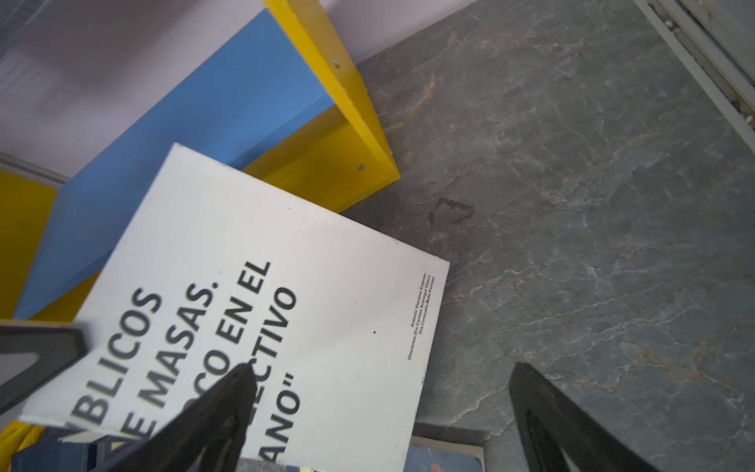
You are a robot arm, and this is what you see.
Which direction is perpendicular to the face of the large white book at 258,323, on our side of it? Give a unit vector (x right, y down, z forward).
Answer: [0.30, -0.12, -0.95]
